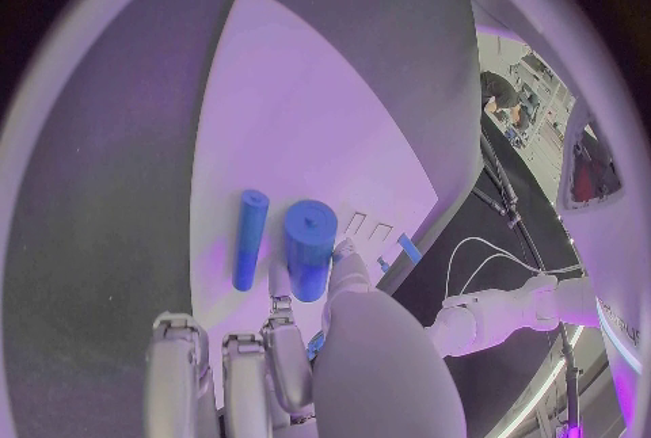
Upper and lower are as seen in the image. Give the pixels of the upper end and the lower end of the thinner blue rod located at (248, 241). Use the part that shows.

(257, 190) and (242, 291)

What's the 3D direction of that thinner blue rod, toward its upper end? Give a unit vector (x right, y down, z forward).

(0.41, -0.83, -0.39)

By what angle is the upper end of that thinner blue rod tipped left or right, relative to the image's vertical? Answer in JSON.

{"direction": "right", "degrees": 8}

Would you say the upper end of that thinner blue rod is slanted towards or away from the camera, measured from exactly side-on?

Towards

